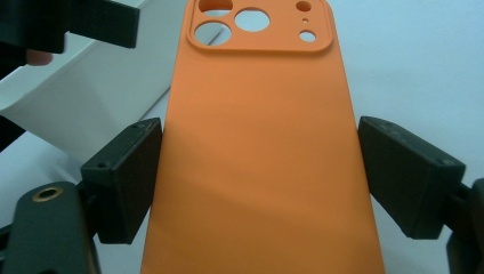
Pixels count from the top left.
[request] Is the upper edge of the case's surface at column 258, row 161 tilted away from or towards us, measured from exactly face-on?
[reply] Away.
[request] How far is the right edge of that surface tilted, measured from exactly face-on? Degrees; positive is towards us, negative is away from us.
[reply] -4
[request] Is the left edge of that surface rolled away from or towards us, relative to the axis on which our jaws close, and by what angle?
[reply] 0°.
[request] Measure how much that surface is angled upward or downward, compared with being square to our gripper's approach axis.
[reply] 42° up.
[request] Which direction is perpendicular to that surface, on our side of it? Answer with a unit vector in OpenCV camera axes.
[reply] [0.01, -0.41, -0.91]
